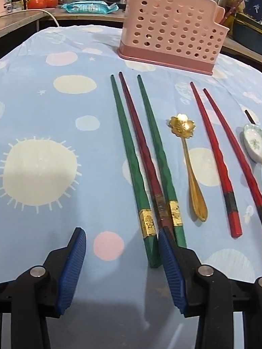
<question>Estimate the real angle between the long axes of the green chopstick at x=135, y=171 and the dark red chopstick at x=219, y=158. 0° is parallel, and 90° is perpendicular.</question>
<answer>13 degrees.</answer>
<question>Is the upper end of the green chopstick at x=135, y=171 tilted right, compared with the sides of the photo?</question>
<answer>No.</answer>
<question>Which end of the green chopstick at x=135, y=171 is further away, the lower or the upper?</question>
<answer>The upper end.</answer>
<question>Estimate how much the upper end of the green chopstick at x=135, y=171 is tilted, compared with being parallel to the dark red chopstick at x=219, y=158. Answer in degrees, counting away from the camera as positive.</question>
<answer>-2</answer>
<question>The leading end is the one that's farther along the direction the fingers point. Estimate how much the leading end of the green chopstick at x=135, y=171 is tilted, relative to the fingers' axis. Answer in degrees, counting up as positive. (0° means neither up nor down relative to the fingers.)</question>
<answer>39</answer>
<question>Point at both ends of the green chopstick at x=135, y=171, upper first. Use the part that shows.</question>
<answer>x=111, y=74 and x=156, y=267</answer>
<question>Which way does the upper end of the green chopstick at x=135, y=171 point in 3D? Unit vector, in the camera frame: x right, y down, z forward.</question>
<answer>[-0.17, -0.79, 0.59]</answer>
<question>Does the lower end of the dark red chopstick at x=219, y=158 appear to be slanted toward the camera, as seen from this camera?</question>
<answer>Yes.</answer>
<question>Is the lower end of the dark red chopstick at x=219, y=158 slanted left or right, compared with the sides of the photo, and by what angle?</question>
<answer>Right by 16 degrees.</answer>
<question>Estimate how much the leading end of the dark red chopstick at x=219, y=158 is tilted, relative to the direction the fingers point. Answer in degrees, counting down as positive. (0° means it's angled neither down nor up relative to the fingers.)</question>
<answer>-37</answer>
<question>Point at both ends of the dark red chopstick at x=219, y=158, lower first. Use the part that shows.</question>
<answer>x=237, y=237 and x=191, y=82</answer>
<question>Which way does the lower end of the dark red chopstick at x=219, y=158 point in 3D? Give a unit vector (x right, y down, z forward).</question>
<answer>[-0.05, 0.78, -0.62]</answer>
